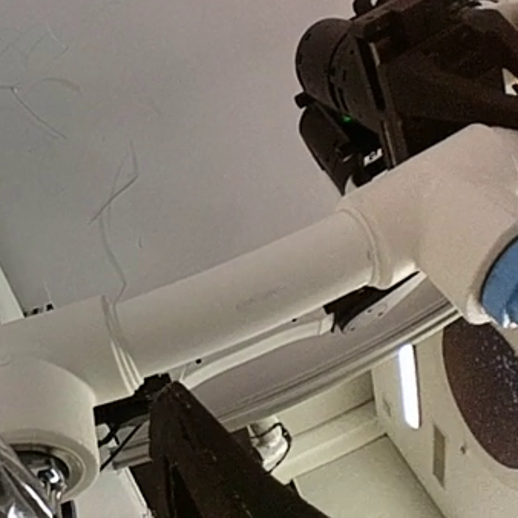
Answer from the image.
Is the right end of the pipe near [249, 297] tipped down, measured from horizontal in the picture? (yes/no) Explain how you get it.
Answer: Ends: right [368, 240]; left [126, 345]
Result: no
